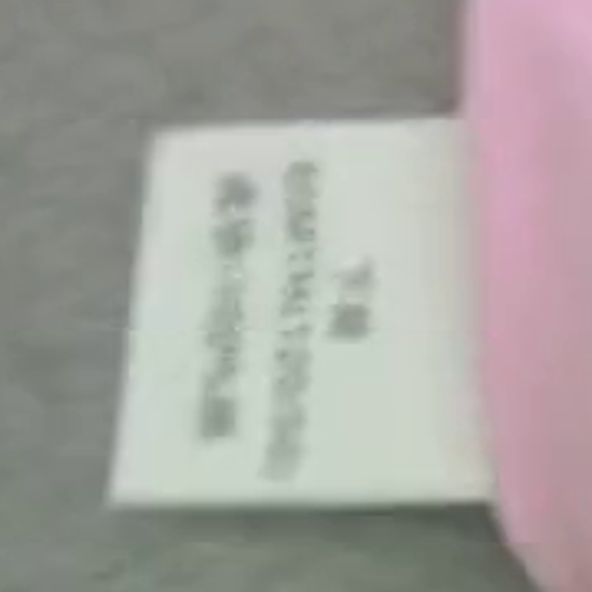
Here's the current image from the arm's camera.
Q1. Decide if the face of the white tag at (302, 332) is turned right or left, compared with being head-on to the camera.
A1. left

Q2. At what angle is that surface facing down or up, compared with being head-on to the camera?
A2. 22° up

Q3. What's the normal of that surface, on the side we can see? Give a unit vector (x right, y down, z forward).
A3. [-0.25, -0.37, -0.89]

